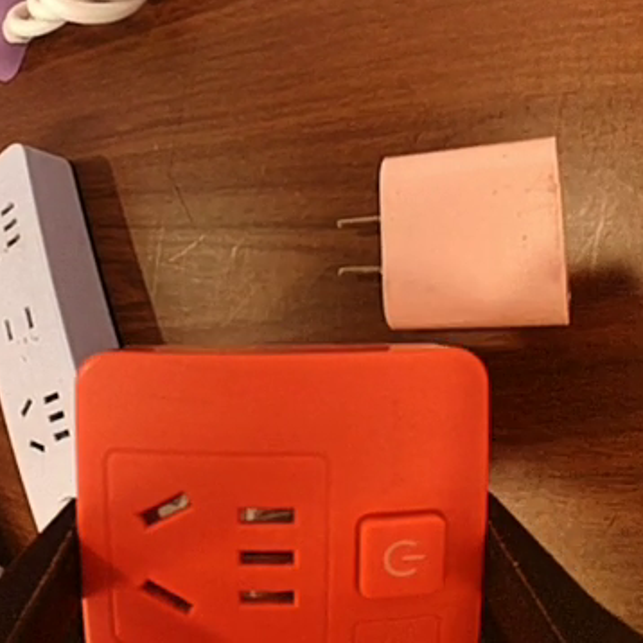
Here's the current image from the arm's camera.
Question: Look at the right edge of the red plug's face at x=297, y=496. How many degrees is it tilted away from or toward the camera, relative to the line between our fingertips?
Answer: 2 deg toward

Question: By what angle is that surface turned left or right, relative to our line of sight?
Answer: 0 deg

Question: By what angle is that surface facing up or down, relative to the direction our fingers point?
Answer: 35 deg up

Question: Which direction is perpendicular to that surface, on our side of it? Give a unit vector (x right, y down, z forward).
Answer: x=0.04, y=-0.01, z=-1.00

